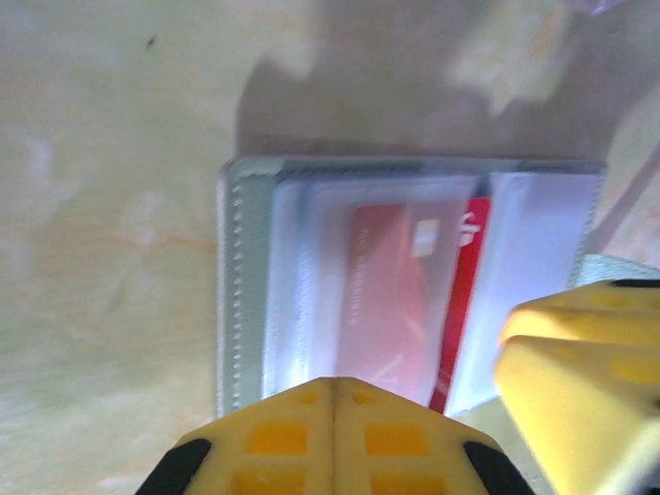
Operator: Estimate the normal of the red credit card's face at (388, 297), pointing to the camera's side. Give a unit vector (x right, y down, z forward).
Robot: (0.53, 0.31, -0.79)
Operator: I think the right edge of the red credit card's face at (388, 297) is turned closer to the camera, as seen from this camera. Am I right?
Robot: Nope
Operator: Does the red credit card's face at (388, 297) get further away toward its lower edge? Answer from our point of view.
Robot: Yep
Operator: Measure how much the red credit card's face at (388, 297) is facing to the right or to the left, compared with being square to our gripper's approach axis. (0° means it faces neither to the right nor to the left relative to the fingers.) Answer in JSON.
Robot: {"direction": "right", "degrees": 33}
